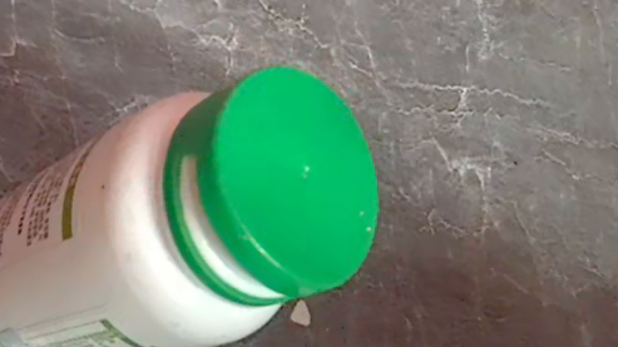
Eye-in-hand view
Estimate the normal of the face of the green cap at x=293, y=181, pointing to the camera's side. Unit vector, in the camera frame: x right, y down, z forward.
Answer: (0.70, -0.30, -0.65)
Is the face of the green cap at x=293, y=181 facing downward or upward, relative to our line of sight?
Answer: Up
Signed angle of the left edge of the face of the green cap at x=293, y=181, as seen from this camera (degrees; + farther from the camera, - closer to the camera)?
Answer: -46
